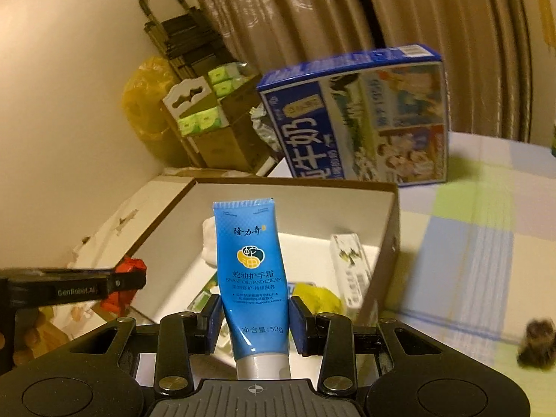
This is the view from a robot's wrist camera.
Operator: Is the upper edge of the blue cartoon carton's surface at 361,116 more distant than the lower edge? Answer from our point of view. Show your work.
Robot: Normal (right, down, forward): x=-0.17, y=0.68, z=-0.72
Result: No
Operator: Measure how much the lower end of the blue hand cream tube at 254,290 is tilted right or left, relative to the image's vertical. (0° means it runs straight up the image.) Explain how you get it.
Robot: Ends: lower 266,381; upper 242,198
Result: 7° right
